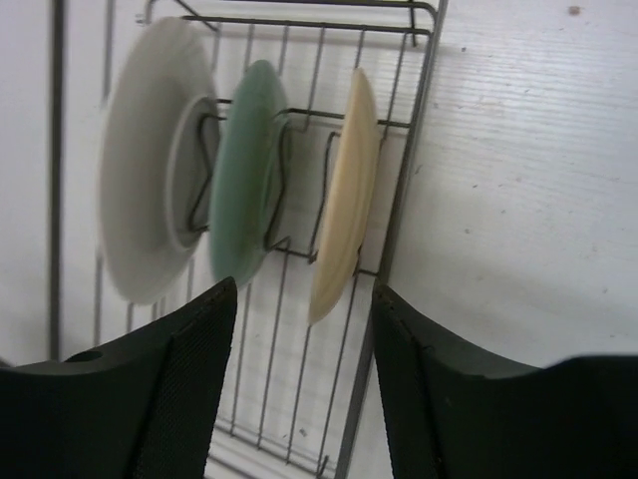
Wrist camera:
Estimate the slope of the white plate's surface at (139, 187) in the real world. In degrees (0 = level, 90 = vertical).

88°

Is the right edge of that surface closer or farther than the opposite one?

farther

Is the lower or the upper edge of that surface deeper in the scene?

lower

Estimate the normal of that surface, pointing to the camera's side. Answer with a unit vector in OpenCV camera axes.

(0.89, 0.26, -0.37)

